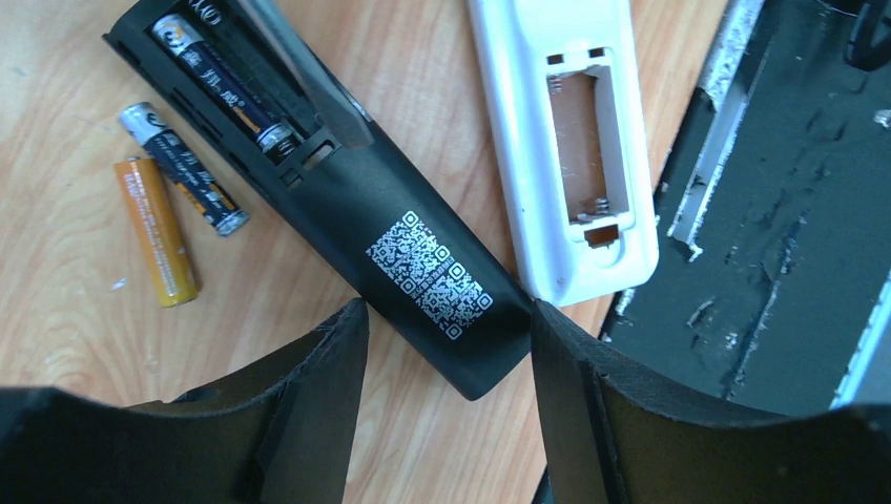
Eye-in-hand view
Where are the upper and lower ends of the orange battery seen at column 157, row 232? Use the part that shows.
column 132, row 157 and column 180, row 303
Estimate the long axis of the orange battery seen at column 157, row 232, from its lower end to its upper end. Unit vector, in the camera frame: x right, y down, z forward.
(-0.25, -0.96, -0.10)
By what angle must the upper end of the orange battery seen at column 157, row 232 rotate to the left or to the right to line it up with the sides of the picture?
turn it right by 18 deg
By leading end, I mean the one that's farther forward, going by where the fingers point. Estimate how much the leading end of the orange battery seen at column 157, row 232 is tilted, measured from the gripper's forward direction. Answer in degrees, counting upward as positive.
45
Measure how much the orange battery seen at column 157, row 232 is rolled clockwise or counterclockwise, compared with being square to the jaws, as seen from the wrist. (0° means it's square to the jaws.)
CCW by 21 deg
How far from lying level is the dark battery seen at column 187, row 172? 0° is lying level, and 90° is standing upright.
0 deg
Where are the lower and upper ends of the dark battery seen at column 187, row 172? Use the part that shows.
column 236, row 230 and column 131, row 105
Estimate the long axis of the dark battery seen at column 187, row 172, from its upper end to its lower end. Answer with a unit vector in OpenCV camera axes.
(0.57, 0.79, 0.22)
